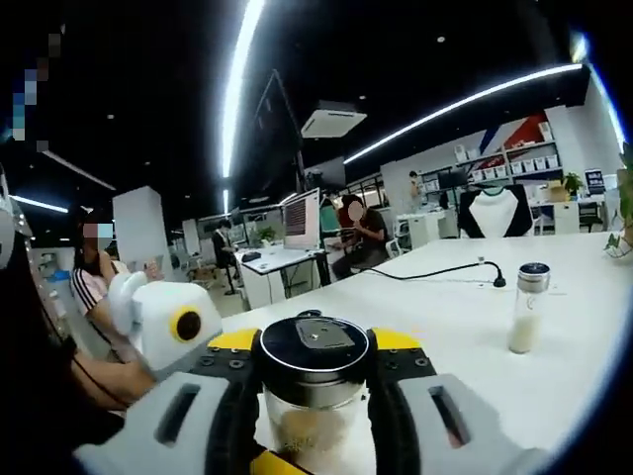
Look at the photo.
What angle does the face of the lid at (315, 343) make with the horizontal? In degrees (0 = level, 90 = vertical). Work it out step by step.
Normal (right, down, forward): x=0.05, y=-0.99, z=-0.15
Up: x=-0.20, y=-0.98, z=-0.06
Result: 15 degrees.

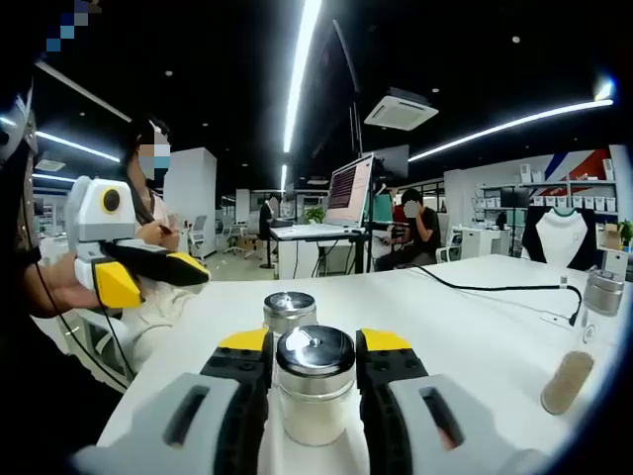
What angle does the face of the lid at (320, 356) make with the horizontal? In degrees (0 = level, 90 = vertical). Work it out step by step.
Normal (right, down, forward): x=0.10, y=-0.96, z=-0.28
Up: x=0.00, y=-1.00, z=-0.10
Result: 12 degrees.

